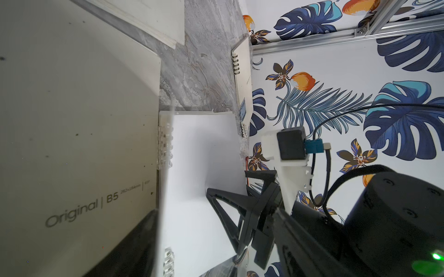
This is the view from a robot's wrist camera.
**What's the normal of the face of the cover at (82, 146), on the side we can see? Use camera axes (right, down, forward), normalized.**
[0.93, 0.05, -0.36]

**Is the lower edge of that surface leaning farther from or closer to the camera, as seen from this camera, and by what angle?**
5° farther from the camera

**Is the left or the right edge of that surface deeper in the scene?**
the right edge

